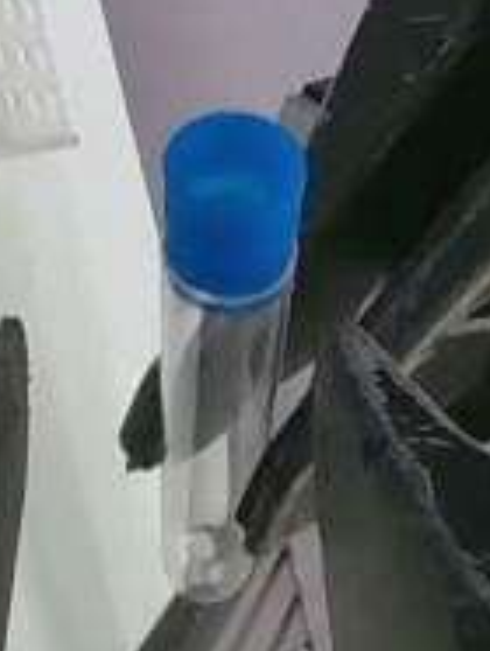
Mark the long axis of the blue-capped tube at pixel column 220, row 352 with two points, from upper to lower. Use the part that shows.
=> column 249, row 113 and column 190, row 599
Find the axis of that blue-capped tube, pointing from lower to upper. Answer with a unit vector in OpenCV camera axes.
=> (0.09, -0.60, -0.80)
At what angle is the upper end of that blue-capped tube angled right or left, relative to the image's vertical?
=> Right by 7°
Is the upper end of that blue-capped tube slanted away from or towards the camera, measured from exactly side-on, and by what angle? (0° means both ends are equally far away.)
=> Towards by 57°
